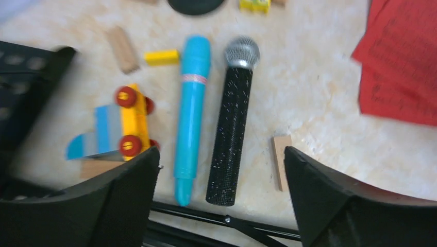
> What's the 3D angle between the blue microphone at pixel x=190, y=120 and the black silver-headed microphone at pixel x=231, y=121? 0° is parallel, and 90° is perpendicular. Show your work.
Ends: upper x=197, y=35; lower x=182, y=206
Axis, lower to upper (right, down, forward): x=0.07, y=-0.99, z=0.10
Other ends: upper x=244, y=36; lower x=219, y=205
Other axis, lower to upper: x=0.15, y=-0.98, z=0.13
Result: 5°.
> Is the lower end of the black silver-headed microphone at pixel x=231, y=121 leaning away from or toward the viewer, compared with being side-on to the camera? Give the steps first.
Ends: lower x=219, y=205; upper x=244, y=36
Axis, upper to lower (right, down, forward): x=-0.15, y=0.98, z=-0.13
Result: Toward.
